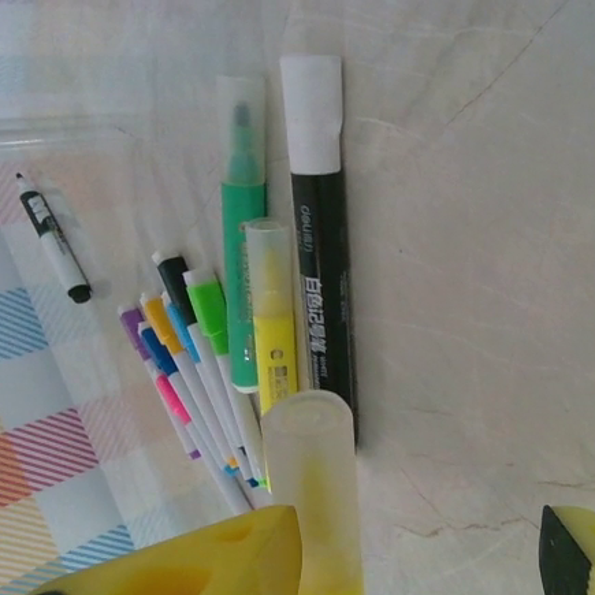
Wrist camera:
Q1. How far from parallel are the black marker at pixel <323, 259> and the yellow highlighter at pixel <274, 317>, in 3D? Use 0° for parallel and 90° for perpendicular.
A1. 7 degrees

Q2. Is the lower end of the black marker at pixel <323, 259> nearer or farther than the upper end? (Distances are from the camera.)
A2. Farther

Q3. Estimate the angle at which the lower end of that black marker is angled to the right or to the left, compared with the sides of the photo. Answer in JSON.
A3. {"direction": "right", "degrees": 5}

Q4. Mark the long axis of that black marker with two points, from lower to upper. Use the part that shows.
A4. <340, 444> and <305, 56>

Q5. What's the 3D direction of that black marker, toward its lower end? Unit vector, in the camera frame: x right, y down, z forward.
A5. (0.10, 0.94, 0.32)

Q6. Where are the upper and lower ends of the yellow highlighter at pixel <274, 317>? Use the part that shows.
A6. <269, 221> and <280, 413>

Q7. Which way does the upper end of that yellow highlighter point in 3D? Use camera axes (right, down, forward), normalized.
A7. (-0.02, -0.91, -0.42)

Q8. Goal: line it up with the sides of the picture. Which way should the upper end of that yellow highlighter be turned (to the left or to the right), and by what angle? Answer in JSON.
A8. {"turn": "right", "degrees": 3}

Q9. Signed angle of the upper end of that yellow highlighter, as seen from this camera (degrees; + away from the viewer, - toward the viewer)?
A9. -28

